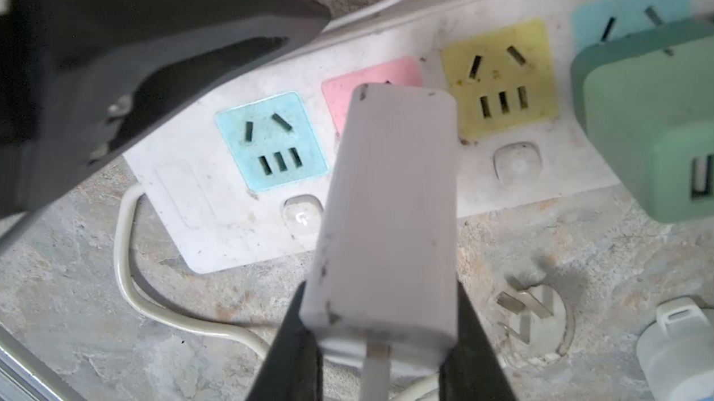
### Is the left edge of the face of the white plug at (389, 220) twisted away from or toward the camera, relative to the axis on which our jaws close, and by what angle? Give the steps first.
Normal (right, down, forward): [-0.01, -0.44, -0.90]
Line between the fingertips: [1.00, 0.00, -0.06]
Result: 2 degrees toward

